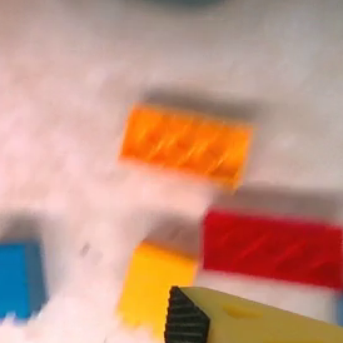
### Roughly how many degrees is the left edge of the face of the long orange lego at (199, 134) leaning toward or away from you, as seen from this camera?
5° away from me.

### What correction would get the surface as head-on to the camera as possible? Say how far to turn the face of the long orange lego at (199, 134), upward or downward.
0°.

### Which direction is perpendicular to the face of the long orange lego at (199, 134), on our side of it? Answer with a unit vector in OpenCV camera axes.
[-0.14, 0.07, -0.99]

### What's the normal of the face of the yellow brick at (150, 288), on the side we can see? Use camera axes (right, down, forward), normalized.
[-0.10, -0.03, -0.99]

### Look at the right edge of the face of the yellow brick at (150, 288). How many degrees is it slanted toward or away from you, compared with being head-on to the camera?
8° toward me.

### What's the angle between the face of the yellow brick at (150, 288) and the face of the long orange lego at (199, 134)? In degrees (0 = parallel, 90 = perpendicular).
6°.

